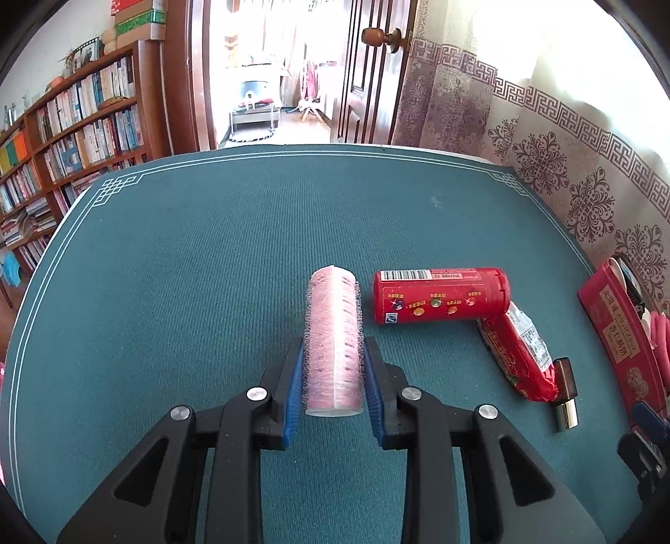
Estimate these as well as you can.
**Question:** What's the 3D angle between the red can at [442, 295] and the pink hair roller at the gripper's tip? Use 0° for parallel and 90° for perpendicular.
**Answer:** 89 deg

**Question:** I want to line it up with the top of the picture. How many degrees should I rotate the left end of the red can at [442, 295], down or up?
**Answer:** turn it up by 3 deg

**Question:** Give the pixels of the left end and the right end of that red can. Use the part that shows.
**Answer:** [373, 298] and [510, 291]

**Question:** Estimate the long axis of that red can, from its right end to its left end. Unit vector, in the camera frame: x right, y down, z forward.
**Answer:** x=-0.99, y=0.04, z=0.12

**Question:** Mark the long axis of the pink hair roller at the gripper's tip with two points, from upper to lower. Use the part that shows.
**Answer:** [338, 266] and [328, 416]

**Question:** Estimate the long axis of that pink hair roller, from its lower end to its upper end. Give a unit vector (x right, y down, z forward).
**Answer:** x=0.06, y=-0.81, z=0.59

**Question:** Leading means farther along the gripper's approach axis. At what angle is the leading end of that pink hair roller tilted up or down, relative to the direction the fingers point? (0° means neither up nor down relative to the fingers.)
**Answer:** up by 41 deg

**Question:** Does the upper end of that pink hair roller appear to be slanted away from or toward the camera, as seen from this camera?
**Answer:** away

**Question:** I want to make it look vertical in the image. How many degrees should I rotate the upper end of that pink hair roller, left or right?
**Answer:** turn it left by 4 deg

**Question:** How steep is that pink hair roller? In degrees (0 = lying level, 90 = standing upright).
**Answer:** 5 deg

